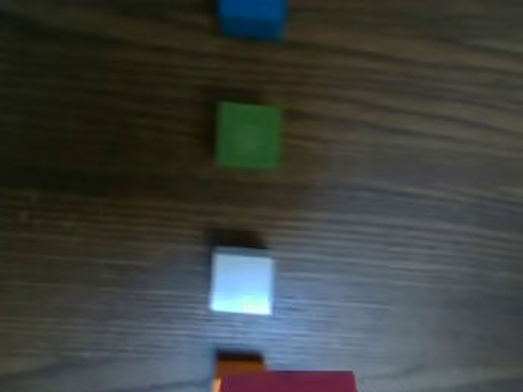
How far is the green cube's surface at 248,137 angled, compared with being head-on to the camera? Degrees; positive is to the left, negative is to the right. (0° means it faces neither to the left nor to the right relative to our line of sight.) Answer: -5
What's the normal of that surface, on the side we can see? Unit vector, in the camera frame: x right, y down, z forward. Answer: (0.11, 0.03, -0.99)
